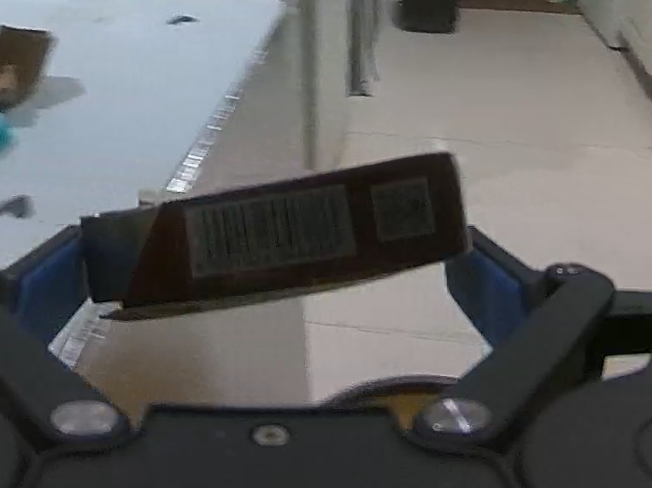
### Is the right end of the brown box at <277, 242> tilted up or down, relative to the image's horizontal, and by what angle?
11 degrees up.

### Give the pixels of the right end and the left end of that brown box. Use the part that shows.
<464, 201> and <89, 273>

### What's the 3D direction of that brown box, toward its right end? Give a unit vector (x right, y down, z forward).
x=0.98, y=-0.20, z=-0.04

